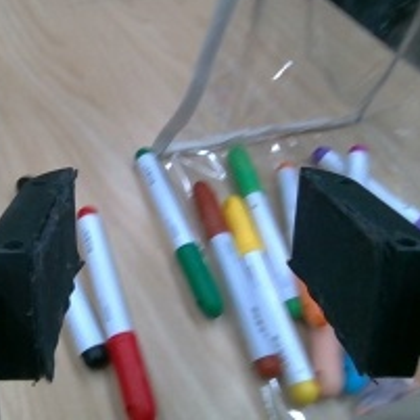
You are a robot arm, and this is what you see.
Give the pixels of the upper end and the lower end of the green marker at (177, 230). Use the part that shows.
(140, 149) and (217, 316)
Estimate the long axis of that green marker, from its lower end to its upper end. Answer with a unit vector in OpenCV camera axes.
[-0.41, -0.78, 0.47]
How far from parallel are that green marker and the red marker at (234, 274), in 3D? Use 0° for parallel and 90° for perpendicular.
6°.
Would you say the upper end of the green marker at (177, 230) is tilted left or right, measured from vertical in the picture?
Left.
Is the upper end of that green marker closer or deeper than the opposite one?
Deeper.
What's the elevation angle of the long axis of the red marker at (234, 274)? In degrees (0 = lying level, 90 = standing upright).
1°.
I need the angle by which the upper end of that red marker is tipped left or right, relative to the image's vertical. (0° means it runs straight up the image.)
21° left.
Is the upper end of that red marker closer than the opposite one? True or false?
False.
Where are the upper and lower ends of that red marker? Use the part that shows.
(198, 182) and (274, 377)
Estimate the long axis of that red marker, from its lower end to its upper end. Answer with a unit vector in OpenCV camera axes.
[-0.31, -0.82, 0.48]
